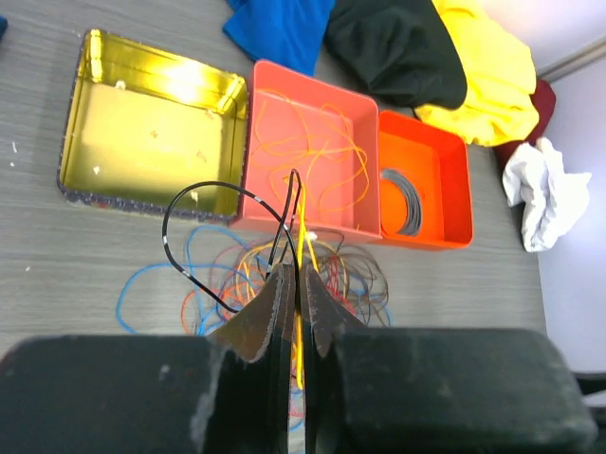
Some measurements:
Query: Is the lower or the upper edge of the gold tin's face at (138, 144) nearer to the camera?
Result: lower
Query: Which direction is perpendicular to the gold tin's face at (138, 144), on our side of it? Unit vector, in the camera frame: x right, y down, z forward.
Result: (0.47, -0.20, -0.86)
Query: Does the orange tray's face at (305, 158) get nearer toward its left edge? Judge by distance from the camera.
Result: yes
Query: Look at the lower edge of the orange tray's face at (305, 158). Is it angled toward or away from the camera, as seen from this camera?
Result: toward
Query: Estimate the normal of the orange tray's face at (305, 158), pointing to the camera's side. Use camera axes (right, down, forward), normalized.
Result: (0.48, -0.17, -0.86)
